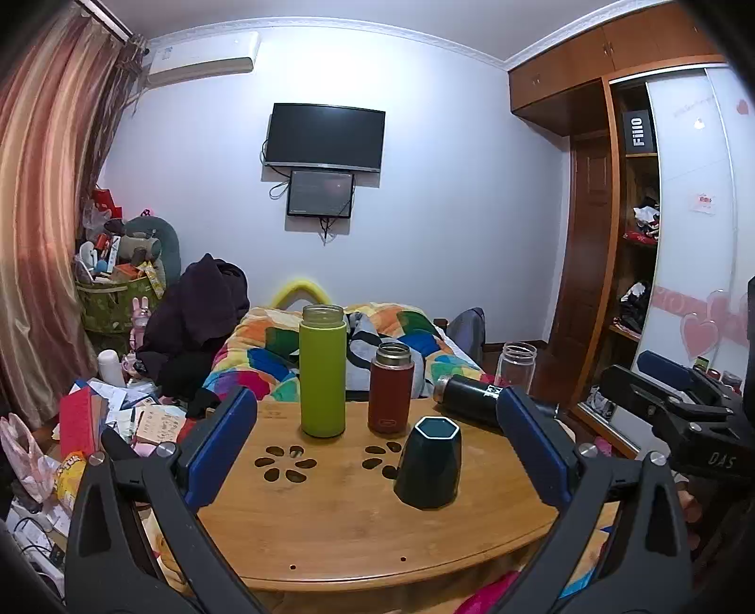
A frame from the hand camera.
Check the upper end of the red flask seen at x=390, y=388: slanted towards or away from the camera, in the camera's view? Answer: Towards the camera.
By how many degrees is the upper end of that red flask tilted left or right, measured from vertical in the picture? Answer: 6 degrees right.
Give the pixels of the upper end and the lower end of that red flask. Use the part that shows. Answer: x=395, y=341 and x=385, y=436
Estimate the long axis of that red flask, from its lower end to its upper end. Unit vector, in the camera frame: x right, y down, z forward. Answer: (0.08, -0.99, -0.13)
